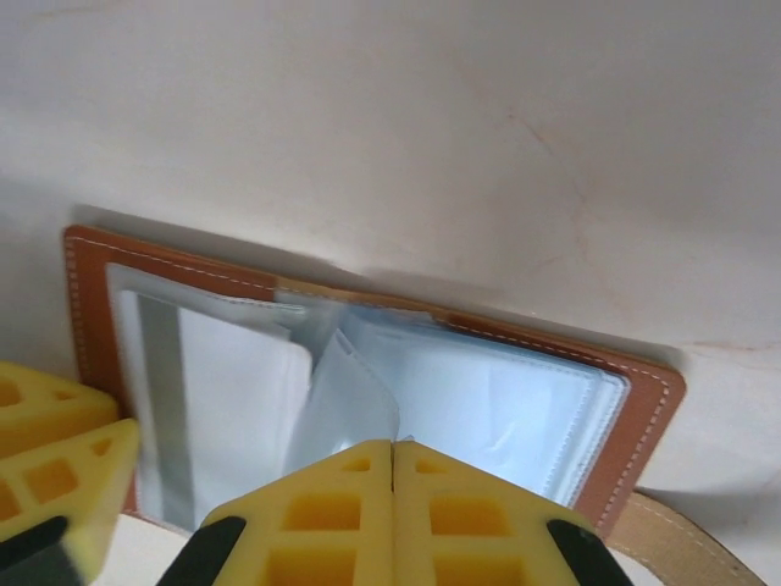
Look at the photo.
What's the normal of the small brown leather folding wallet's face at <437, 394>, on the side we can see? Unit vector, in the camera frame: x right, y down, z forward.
(-0.09, 0.39, -0.92)

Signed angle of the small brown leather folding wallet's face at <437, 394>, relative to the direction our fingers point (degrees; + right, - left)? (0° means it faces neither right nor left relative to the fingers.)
-5

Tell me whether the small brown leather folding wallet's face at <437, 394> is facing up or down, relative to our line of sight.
down

